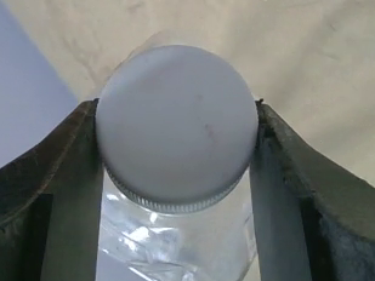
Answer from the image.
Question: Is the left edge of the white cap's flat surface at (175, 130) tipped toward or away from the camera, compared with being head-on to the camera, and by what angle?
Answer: away from the camera by 1 degree

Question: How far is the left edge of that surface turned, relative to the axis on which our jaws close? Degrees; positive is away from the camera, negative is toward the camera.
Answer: 1

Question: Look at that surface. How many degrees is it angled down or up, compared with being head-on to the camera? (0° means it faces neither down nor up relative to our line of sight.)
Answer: up by 12 degrees

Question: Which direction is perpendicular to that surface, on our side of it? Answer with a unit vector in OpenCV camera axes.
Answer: x=0.00, y=-0.18, z=-0.98

